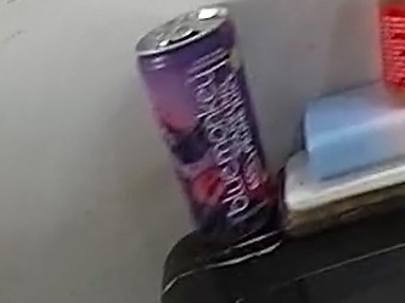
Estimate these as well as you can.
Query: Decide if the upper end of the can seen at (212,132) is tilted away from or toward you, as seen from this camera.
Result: Toward me
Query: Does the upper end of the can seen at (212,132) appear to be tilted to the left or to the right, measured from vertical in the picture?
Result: To the left
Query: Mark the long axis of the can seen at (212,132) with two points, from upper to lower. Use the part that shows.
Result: (178,15) and (252,249)
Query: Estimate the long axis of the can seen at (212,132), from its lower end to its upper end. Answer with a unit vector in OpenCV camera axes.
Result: x=-0.33, y=-0.84, z=-0.44
